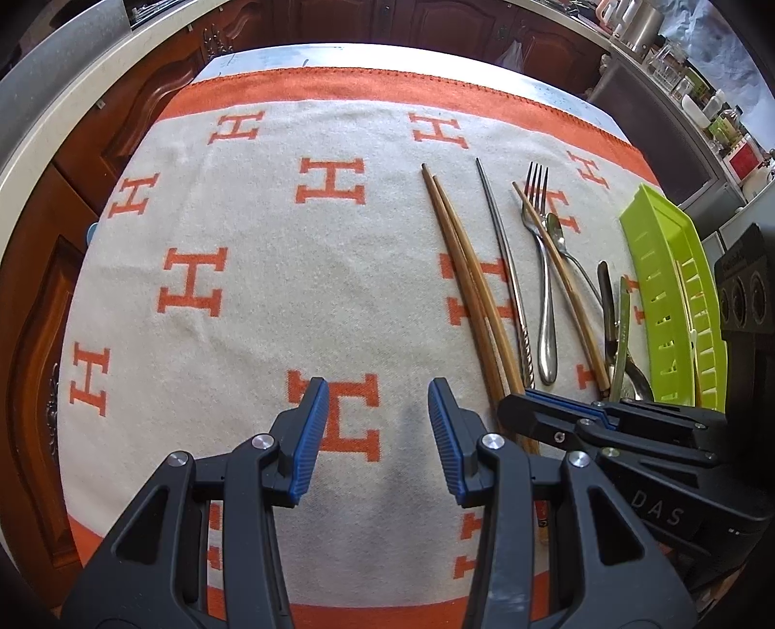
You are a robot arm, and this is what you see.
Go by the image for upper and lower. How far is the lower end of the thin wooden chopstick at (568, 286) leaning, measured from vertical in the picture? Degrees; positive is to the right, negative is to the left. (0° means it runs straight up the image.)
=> 23
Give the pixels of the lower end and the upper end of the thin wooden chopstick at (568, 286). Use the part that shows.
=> (605, 398) and (514, 181)
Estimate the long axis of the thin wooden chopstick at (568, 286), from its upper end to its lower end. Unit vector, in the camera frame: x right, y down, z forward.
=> [0.30, 0.93, -0.23]
